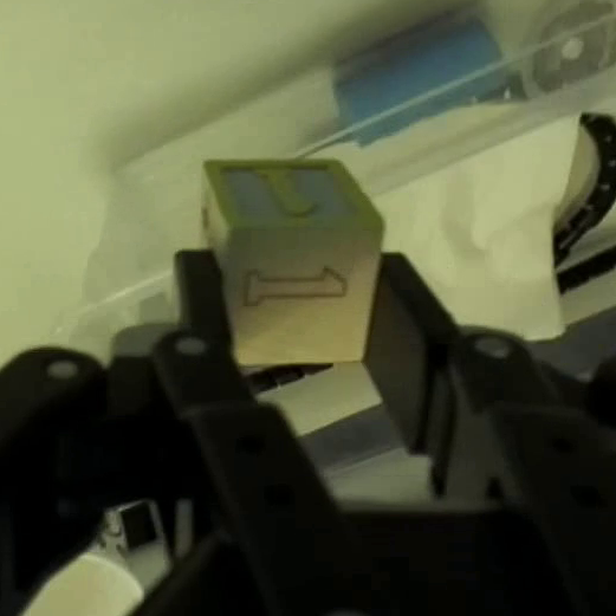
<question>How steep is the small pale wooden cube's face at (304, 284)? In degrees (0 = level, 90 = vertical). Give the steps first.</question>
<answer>Normal (right, down, forward): [0.24, 0.52, -0.82]
Up: [0.24, 0.65, -0.72]
Result: 9 degrees</answer>
